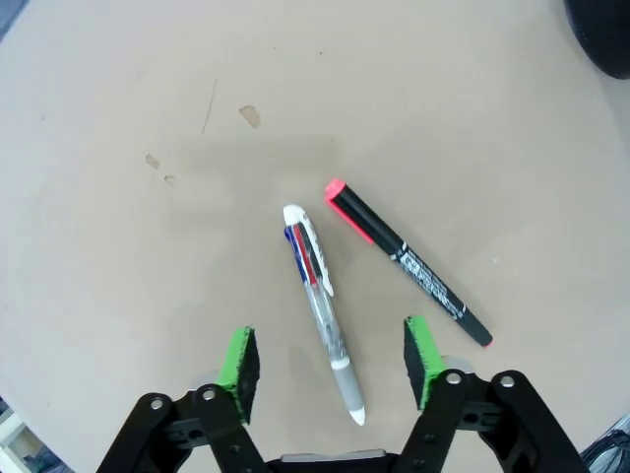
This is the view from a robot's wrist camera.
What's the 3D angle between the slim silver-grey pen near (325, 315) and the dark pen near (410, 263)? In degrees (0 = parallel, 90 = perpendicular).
32°
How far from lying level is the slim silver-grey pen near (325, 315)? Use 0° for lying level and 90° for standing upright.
1°
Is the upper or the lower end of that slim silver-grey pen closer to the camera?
upper
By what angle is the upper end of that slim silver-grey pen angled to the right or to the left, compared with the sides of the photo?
17° left
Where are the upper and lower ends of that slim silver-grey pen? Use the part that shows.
(292, 204) and (359, 425)
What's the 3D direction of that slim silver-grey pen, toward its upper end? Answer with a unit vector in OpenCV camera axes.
[-0.27, -0.93, -0.24]
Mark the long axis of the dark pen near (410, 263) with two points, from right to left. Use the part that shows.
(490, 343) and (327, 185)
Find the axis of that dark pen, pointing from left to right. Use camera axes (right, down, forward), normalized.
[0.74, 0.66, 0.13]
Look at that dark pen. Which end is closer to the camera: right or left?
left
